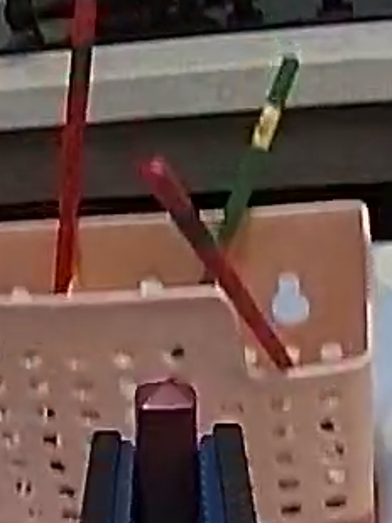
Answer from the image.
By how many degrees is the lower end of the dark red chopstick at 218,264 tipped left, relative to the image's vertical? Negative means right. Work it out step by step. Ends: lower 288,369; upper 147,160
Result: -34
